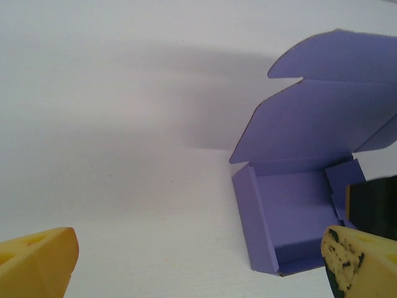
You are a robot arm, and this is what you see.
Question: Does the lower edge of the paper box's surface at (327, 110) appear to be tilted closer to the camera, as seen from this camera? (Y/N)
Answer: N

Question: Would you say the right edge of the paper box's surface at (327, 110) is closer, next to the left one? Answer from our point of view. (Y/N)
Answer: N

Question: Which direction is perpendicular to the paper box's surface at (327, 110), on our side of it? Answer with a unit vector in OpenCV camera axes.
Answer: [0.18, 0.83, -0.53]

